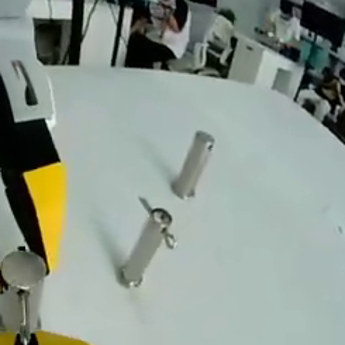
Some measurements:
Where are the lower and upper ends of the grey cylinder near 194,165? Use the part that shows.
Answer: 179,197 and 207,133
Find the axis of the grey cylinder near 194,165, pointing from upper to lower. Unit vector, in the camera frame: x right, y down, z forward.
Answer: (-0.35, 0.79, 0.50)
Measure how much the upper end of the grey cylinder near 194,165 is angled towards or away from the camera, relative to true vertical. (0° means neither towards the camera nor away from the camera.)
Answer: away from the camera by 1 degree
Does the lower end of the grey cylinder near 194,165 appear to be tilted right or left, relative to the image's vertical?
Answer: left
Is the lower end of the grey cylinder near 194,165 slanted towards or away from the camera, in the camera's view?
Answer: away from the camera
